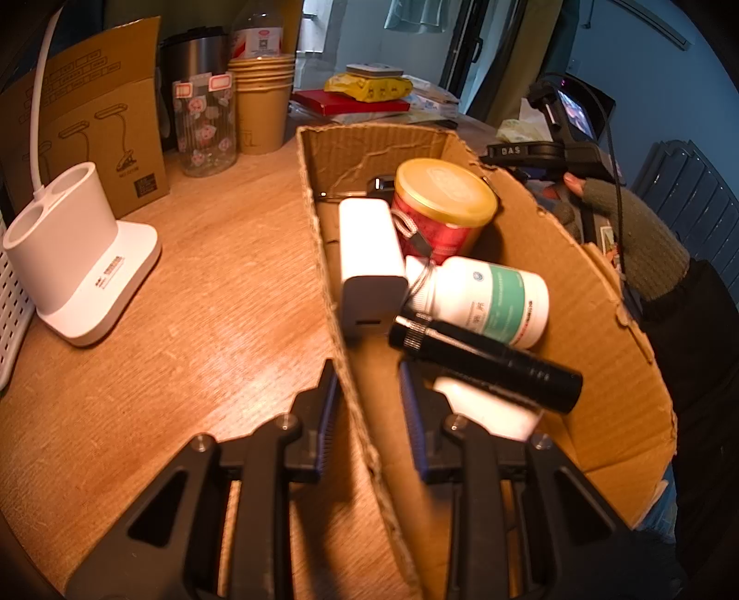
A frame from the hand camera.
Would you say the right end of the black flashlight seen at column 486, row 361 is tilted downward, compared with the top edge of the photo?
Yes.
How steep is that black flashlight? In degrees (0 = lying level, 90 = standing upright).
12°.
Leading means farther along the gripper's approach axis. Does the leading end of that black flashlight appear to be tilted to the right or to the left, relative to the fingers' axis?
To the left.
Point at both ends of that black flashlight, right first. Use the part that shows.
column 579, row 396 and column 392, row 323
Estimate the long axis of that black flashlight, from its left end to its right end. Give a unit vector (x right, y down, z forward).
x=0.87, y=0.34, z=-0.35
